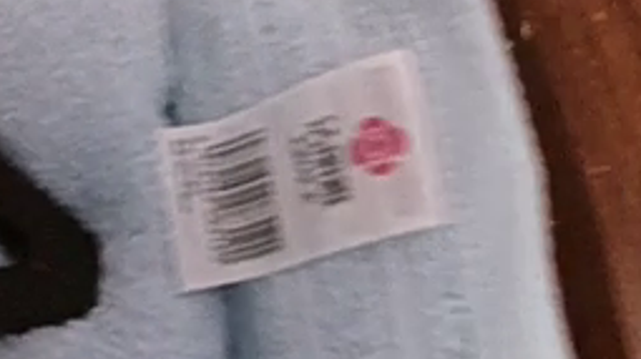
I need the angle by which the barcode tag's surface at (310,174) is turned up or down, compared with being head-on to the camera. up by 11 deg
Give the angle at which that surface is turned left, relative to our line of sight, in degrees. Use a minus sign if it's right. 27
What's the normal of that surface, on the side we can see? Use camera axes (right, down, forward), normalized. x=-0.44, y=-0.16, z=-0.88
